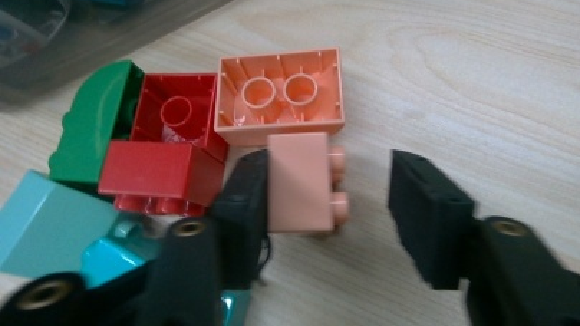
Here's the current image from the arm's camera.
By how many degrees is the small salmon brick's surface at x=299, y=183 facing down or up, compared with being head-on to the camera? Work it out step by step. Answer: Normal (right, down, forward): [-0.10, -0.23, -0.97]
Result: 10° up
